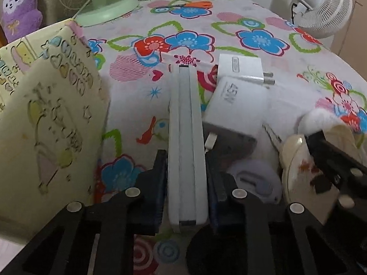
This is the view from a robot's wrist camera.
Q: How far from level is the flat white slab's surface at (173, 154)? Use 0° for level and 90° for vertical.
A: 3°
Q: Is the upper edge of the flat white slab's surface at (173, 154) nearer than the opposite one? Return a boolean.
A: false
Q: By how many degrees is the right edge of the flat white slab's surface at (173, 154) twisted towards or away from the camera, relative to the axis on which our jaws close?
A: towards by 2°
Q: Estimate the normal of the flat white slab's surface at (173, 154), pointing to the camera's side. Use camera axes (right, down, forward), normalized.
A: x=-0.02, y=-0.55, z=-0.84
